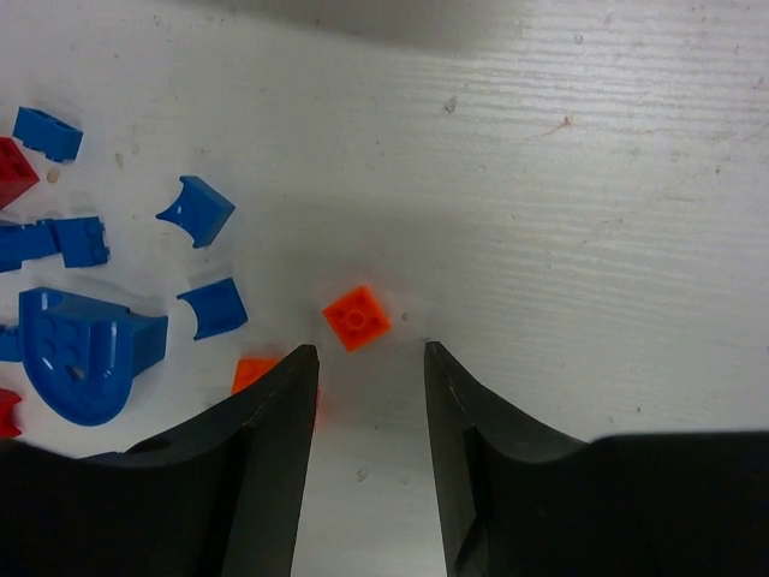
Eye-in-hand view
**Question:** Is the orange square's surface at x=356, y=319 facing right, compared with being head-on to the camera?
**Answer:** no

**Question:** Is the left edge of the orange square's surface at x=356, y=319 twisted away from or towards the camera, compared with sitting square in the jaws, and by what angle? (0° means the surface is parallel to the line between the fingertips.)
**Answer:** away from the camera by 9°

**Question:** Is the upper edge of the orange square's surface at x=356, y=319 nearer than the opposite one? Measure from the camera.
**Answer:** yes

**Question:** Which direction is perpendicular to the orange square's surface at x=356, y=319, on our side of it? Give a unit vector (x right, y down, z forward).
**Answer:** (-0.17, 0.23, -0.96)

